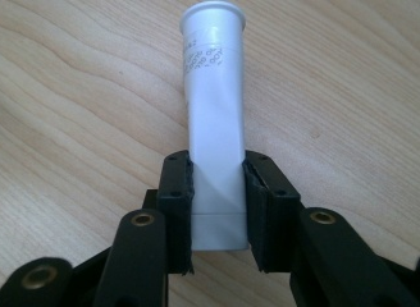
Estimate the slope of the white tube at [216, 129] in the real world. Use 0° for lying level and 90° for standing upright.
11 degrees
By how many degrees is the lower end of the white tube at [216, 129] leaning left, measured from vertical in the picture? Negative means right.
-3
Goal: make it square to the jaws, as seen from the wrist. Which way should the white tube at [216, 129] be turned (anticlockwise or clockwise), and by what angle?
turn it clockwise by 3 degrees
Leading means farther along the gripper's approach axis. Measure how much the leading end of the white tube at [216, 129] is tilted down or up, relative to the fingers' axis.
up by 68 degrees
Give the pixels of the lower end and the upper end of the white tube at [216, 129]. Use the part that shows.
[221, 250] and [210, 1]
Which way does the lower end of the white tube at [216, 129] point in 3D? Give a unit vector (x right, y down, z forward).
(0.04, 1.00, -0.06)
